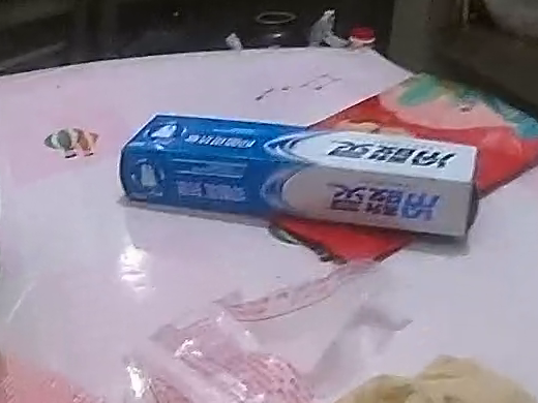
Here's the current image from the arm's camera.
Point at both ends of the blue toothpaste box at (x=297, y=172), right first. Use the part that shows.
(x=475, y=197) and (x=121, y=153)
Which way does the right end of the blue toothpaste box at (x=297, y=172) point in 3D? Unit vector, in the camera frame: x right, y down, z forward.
(0.93, 0.13, -0.33)
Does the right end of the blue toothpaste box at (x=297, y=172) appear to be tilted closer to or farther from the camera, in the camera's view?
closer to the camera
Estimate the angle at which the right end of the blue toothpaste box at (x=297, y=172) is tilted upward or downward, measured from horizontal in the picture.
downward by 7°
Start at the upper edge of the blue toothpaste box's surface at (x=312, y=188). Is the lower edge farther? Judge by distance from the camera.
yes
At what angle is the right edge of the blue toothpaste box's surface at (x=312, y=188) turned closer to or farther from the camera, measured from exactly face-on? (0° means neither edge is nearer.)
closer to the camera by 17°
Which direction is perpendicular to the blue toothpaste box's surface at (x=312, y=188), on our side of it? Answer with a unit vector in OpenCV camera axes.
(-0.32, 0.47, -0.82)
